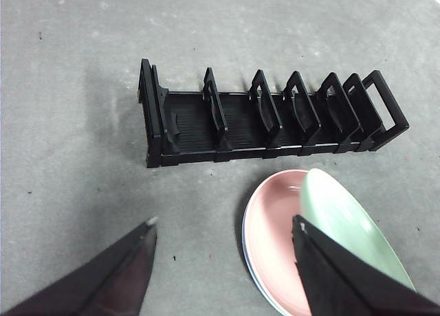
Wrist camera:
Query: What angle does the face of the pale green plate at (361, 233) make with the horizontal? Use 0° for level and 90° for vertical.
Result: 0°
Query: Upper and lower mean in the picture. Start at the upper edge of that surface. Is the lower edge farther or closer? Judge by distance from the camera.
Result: closer
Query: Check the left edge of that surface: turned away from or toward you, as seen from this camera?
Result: toward
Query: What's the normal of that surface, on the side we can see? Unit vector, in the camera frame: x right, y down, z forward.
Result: x=0.27, y=-0.47, z=-0.84
